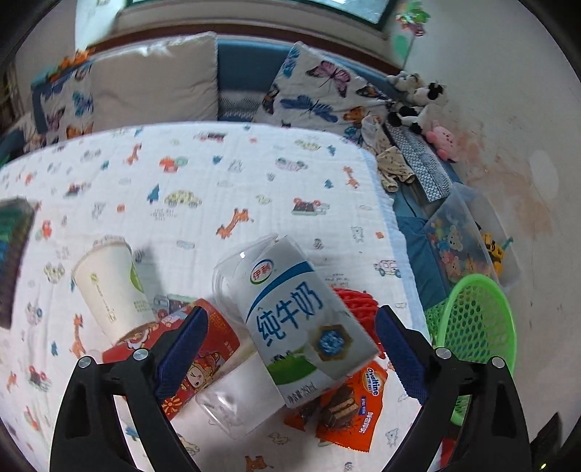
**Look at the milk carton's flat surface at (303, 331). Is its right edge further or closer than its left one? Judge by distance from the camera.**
closer

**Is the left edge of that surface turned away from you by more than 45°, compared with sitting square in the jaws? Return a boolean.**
false

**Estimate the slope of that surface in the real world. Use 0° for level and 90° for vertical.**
38°

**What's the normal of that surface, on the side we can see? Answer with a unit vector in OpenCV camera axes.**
[-0.41, -0.45, -0.80]

